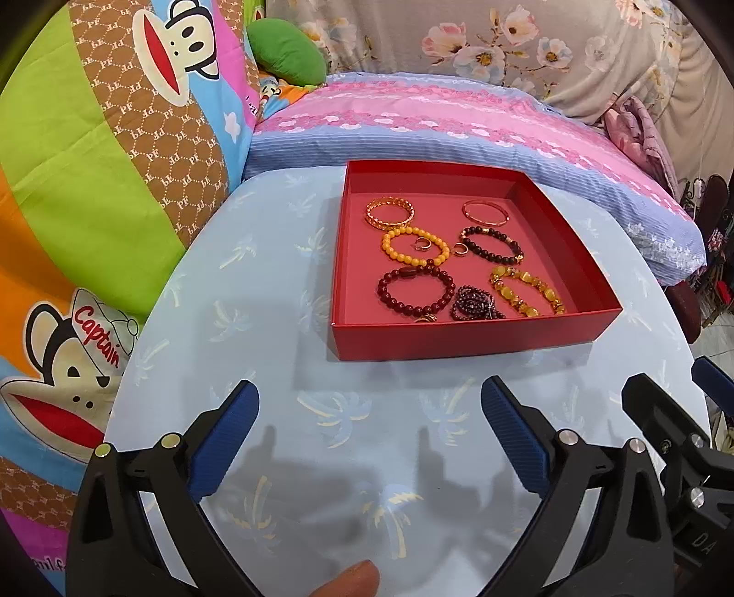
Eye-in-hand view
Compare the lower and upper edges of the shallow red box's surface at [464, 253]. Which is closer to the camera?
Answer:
Lower.
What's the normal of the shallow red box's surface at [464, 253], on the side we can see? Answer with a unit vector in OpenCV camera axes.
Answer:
(-0.03, -0.63, -0.78)
